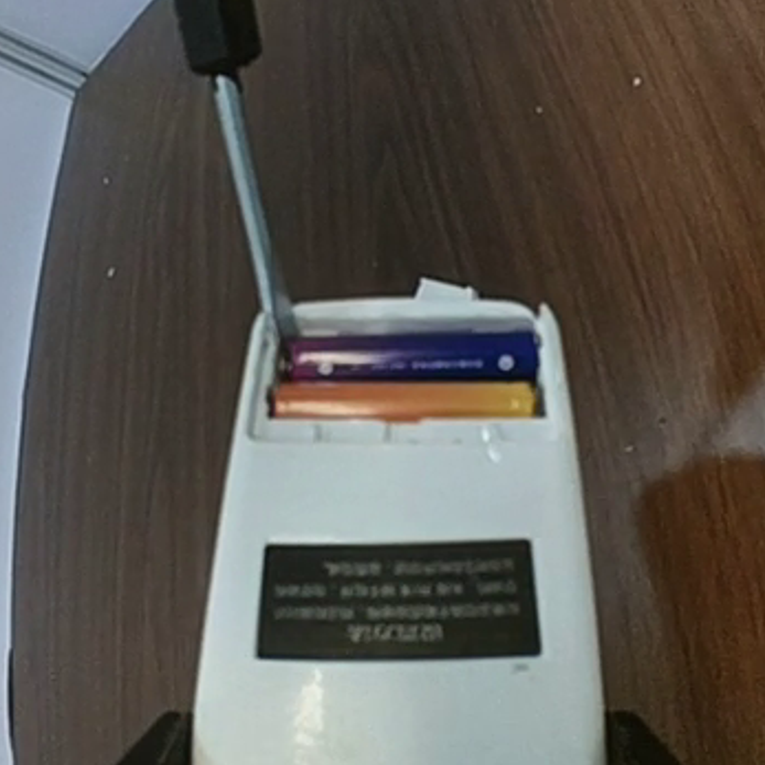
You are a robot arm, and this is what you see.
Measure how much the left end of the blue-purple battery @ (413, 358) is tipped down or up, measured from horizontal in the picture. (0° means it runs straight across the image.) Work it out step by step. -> Ends: left (289, 361); right (537, 355)
Result: 2 degrees down
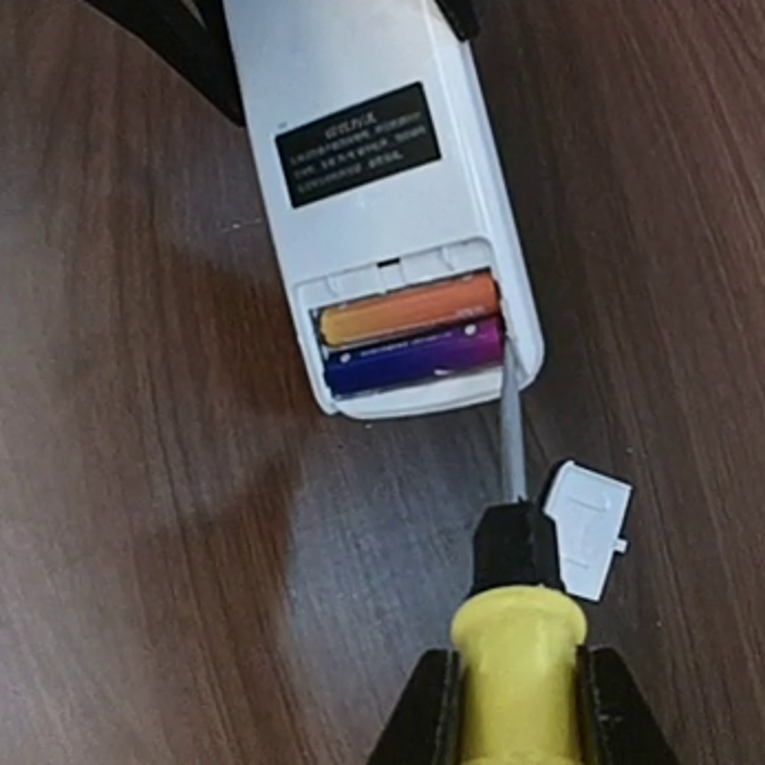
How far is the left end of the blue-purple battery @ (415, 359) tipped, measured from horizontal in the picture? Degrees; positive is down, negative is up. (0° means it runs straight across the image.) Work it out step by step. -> Ends: left (326, 380); right (504, 338)
Result: 13
